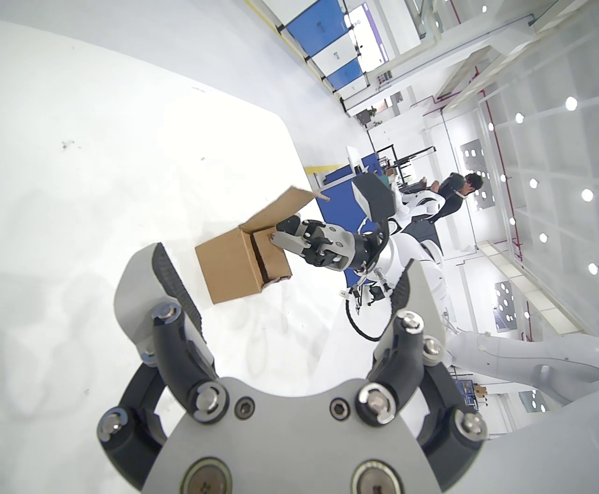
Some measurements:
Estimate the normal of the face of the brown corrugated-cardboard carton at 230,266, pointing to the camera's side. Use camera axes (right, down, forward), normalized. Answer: [-0.27, 0.10, -0.96]
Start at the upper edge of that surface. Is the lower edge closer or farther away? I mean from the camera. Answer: Farther away.
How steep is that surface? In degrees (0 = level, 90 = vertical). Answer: 81°.
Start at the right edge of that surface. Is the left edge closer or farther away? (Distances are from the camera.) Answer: Farther away.
